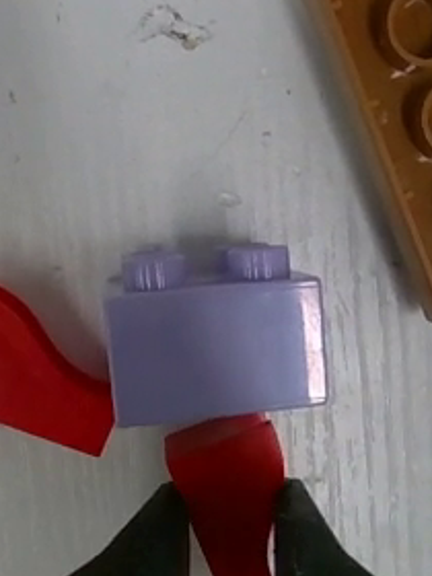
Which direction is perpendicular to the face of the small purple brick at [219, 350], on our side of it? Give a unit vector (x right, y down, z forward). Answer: [0.11, 0.09, -0.99]
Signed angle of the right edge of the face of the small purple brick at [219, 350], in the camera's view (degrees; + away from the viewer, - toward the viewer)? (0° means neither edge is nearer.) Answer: 6
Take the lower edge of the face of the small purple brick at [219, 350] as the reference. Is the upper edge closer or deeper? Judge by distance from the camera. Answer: Closer.
